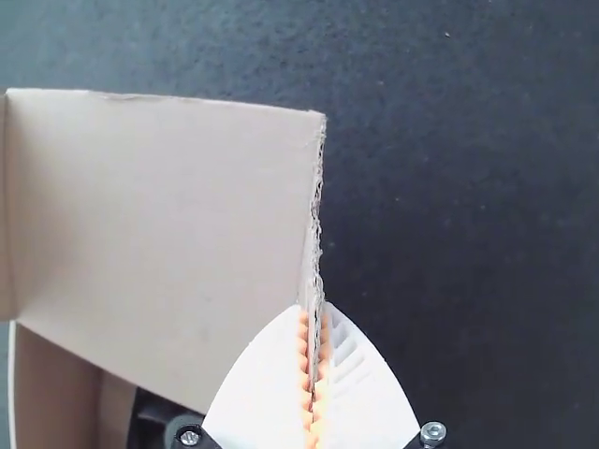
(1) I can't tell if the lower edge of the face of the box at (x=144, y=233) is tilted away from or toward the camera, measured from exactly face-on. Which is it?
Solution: Away
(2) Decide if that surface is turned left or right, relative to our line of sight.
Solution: Left
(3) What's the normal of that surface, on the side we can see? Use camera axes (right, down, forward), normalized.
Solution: [-0.34, 0.23, -0.91]
